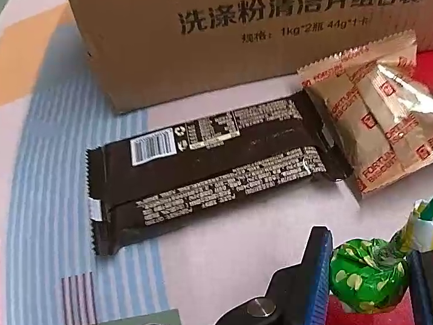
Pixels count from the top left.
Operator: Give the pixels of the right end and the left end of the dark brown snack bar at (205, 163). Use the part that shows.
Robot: (334, 119) and (79, 210)
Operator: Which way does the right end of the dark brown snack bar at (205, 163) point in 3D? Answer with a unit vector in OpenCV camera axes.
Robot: x=0.95, y=-0.33, z=0.01
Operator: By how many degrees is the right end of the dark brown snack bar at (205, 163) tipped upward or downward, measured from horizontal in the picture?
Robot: Up by 20°.
